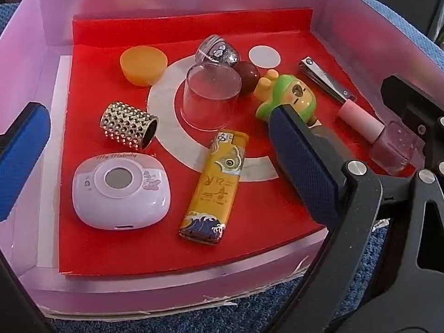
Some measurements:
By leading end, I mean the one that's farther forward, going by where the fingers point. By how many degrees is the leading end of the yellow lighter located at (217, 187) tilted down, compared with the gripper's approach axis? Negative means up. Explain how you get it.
Ends: upper (234, 130); lower (198, 242)
Axis, lower to upper (right, down, forward): (0.21, -0.79, 0.57)
Fingers: (-0.20, -0.68, 0.70)
Result: -14
